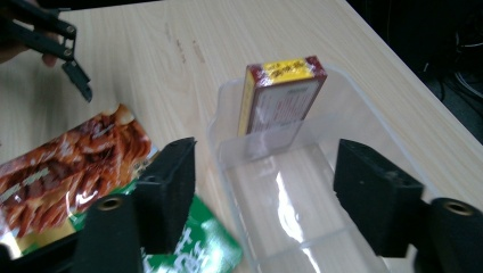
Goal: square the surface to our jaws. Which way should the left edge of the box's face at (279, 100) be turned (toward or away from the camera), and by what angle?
turn it away from the camera by 15°
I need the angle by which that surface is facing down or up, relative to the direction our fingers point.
down by 42°
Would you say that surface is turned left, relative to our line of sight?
no
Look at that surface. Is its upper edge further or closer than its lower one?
closer
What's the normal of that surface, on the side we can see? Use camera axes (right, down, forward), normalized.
x=0.26, y=0.83, z=-0.49
